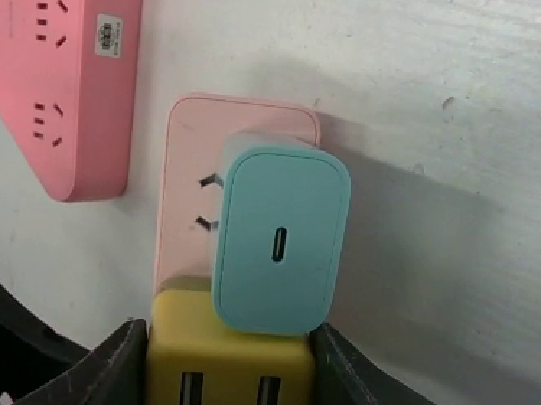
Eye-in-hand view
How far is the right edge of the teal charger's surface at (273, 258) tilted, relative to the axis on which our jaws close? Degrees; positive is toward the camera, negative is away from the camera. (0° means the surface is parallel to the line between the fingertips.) 1
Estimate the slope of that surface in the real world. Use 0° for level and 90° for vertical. 48°.
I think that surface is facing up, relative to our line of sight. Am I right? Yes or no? No.
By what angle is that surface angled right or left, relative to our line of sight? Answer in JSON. {"direction": "right", "degrees": 3}
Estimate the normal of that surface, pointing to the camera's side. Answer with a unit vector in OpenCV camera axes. x=0.05, y=0.15, z=-0.99
